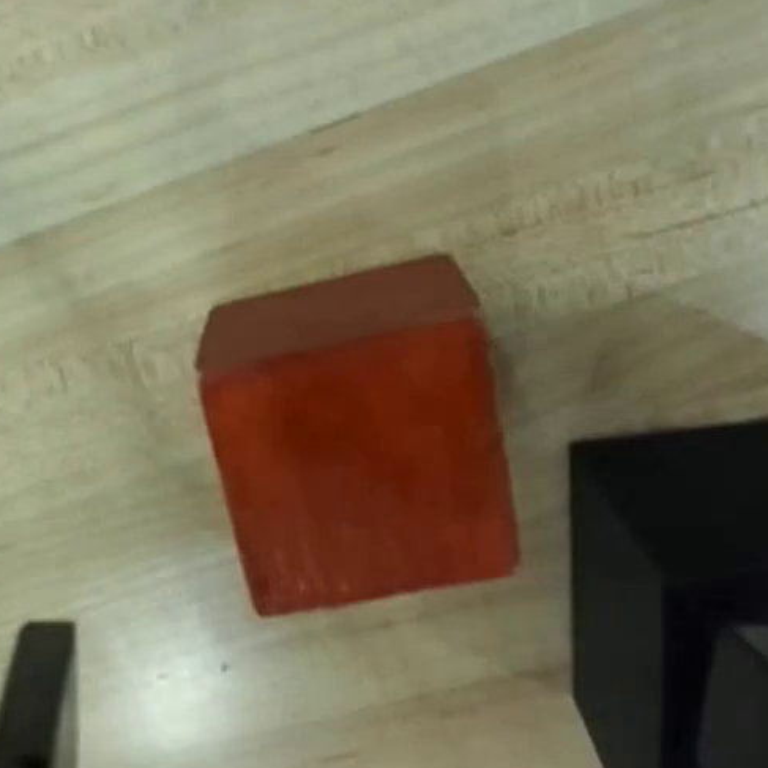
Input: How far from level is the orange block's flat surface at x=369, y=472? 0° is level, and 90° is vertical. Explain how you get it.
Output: Normal (right, down, forward): x=0.06, y=0.32, z=-0.95
Up: x=0.07, y=0.29, z=-0.95
Result: 1 degree
